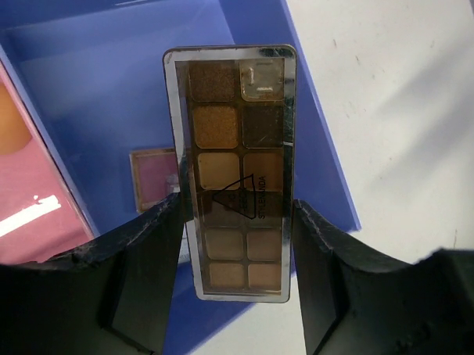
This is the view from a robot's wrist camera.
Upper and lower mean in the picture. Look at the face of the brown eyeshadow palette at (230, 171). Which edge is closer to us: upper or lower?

the upper edge

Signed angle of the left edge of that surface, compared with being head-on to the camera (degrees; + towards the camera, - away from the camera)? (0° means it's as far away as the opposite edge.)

-7

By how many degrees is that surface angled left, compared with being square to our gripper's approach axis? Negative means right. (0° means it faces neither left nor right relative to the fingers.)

3

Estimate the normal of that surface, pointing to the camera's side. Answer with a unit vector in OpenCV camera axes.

[-0.09, 0.43, -0.90]

